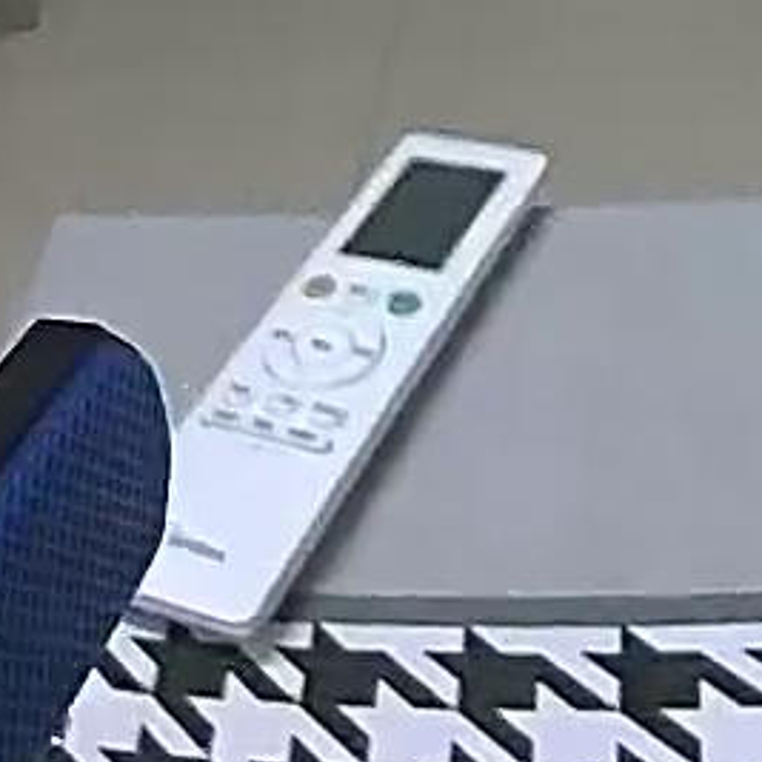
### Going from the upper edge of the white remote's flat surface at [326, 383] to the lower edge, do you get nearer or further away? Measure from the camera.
nearer

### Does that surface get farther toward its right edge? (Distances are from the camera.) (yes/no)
no

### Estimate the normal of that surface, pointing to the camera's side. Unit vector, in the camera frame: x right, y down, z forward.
(-0.12, -0.74, -0.67)

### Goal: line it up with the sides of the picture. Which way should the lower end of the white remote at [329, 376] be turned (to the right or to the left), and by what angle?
turn it 31° to the right

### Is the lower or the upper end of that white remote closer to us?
the lower end

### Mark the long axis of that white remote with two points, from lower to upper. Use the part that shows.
[175, 633] and [489, 119]

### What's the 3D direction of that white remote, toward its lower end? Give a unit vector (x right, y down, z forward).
(-0.38, 0.65, -0.65)

